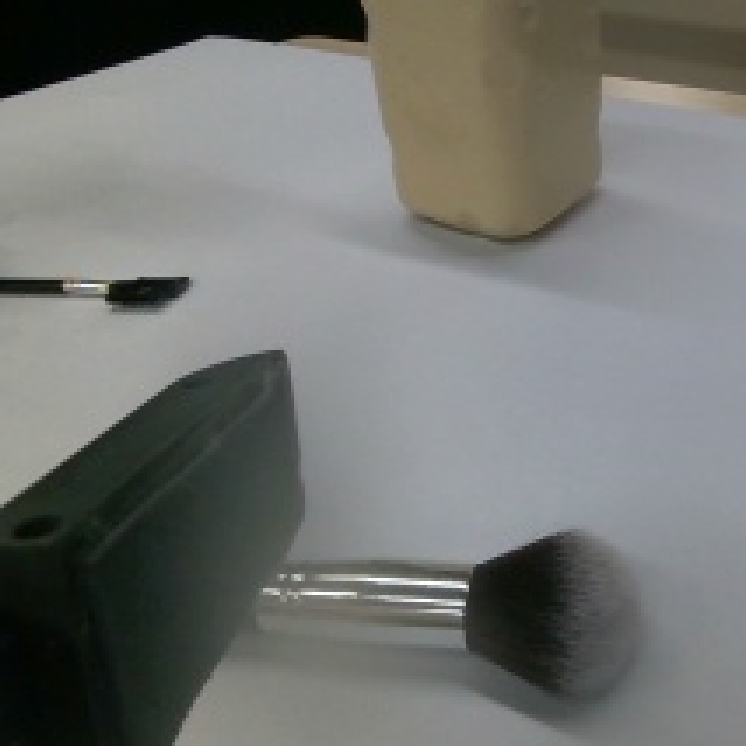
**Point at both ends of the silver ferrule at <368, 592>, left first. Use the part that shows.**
<261, 588> and <468, 596>

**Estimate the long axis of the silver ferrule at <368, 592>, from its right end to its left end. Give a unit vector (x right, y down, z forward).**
(-0.90, 0.01, 0.44)

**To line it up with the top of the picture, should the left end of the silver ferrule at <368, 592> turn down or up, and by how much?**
Turn it down by 2°.

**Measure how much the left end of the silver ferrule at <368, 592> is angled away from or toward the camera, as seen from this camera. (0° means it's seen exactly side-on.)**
Away by 26°.

